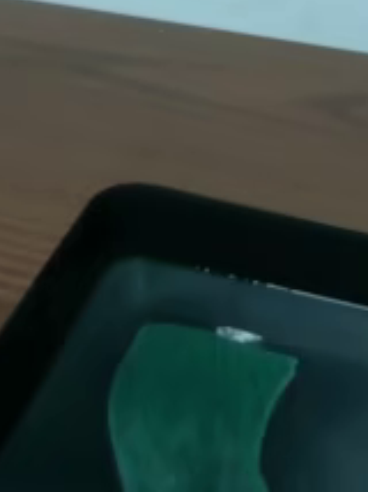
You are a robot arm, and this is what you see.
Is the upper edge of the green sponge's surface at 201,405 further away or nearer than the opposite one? further away
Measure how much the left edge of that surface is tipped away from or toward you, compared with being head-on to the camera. 3° toward me
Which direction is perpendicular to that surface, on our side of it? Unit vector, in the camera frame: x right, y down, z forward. [0.03, -0.69, -0.73]
